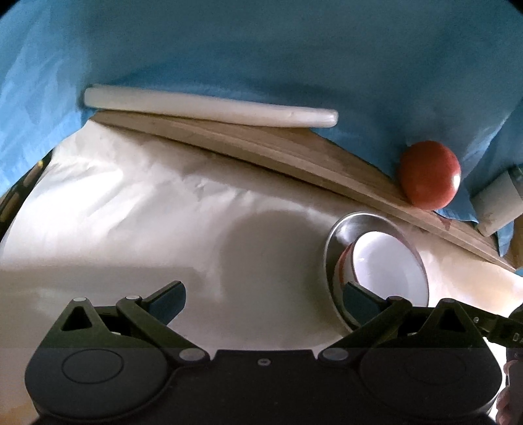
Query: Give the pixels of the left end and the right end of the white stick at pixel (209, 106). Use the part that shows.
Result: (83, 103) and (335, 131)
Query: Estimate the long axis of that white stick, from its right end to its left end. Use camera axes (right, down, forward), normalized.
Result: x=-0.96, y=-0.09, z=-0.25
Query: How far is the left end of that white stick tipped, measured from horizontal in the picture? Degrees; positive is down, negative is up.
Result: -6
